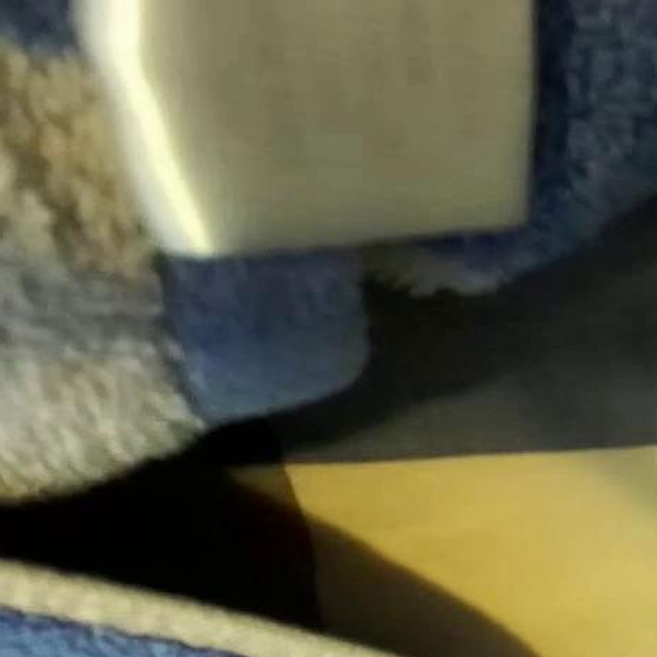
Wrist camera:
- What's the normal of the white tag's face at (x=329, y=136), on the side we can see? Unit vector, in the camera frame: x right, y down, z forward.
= [0.16, 0.33, -0.93]
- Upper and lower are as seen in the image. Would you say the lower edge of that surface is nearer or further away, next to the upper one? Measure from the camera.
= further away
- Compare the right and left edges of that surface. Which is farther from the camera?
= right
